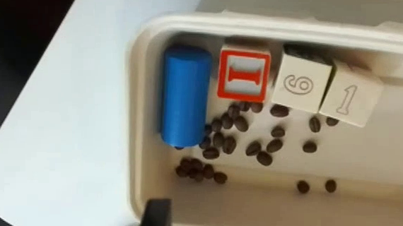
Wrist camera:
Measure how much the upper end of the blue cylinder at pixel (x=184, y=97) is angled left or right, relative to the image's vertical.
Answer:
3 degrees right
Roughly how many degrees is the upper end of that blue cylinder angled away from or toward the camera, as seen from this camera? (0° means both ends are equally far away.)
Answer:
22 degrees toward
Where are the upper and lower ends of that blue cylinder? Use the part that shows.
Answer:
(x=187, y=44) and (x=181, y=148)
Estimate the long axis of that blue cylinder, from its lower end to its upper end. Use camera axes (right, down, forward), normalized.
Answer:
x=0.07, y=-0.92, z=-0.39
